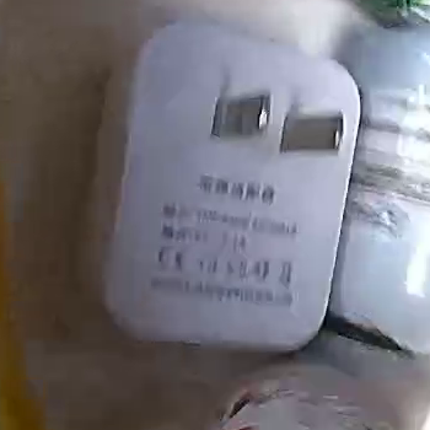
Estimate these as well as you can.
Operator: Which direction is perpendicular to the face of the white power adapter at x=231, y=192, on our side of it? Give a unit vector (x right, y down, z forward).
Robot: x=0.38, y=0.06, z=-0.92
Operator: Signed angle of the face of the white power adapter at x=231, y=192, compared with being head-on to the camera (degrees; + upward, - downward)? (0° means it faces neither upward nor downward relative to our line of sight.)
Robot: -2
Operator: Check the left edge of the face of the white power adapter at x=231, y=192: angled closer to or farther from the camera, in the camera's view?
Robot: Closer
